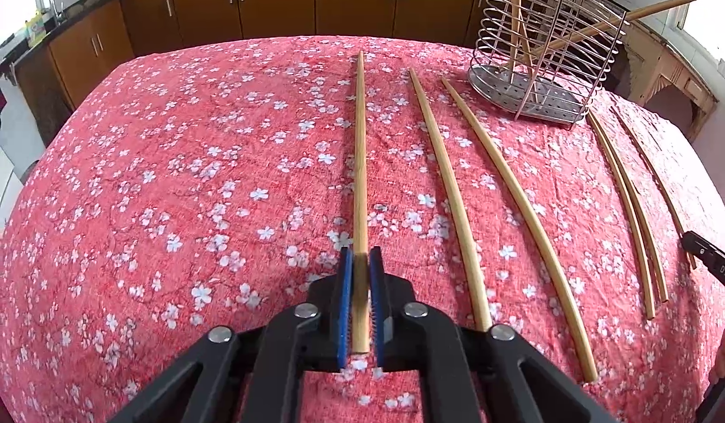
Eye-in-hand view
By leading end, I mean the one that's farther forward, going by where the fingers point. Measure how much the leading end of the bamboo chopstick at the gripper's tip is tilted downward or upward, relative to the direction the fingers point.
Upward by 35°.

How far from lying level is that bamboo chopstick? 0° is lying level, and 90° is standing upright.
1°.

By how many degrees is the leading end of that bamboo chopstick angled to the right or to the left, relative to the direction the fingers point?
0°.

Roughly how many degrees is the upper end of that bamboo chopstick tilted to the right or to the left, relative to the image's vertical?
0°.

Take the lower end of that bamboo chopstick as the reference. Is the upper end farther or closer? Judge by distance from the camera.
Farther.

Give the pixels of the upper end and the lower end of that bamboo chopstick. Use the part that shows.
360,50 and 360,353

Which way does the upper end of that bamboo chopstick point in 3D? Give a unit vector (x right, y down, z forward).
(-0.01, -0.83, 0.56)

